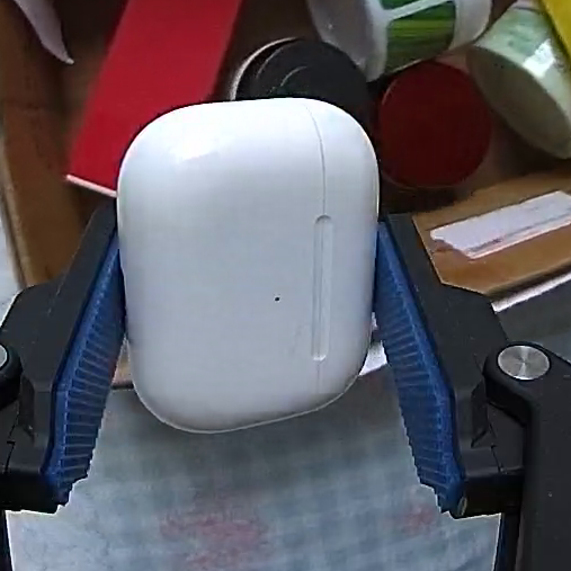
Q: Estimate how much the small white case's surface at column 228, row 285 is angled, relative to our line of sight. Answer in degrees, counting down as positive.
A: 14
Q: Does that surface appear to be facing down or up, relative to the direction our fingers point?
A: Up.
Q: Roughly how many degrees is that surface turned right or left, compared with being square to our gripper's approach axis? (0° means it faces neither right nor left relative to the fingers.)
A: Right by 5 degrees.
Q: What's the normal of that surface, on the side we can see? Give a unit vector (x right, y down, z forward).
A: [0.14, 0.24, -0.96]
